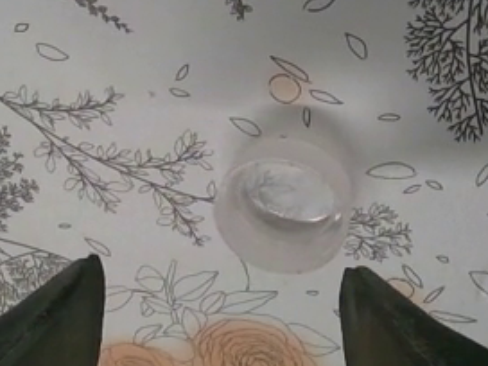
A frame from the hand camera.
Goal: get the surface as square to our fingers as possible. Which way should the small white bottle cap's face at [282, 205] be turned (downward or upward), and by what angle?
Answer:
turn it down by 19 degrees
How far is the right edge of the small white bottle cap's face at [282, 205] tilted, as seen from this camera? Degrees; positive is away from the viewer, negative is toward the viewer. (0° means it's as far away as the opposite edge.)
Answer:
-15
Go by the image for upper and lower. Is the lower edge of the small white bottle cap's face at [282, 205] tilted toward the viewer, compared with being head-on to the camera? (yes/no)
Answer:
no
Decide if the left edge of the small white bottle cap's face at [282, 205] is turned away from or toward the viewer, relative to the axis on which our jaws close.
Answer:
away
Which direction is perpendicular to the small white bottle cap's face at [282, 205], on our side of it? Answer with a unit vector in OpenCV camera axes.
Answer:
x=-0.26, y=0.48, z=-0.84
